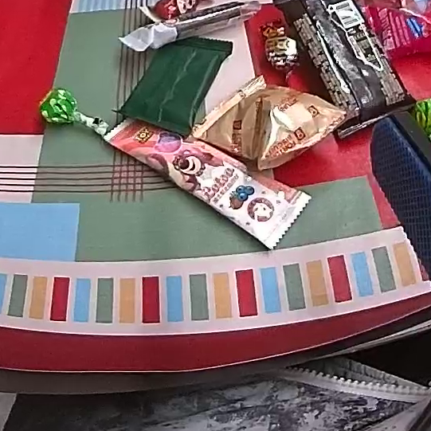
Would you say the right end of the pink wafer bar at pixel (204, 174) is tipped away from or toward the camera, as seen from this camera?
toward the camera
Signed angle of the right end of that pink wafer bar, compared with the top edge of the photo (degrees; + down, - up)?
29
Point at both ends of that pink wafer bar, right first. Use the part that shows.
(296, 224) and (113, 121)
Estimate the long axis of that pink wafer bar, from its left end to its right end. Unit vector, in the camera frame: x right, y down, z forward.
(0.82, 0.50, -0.29)
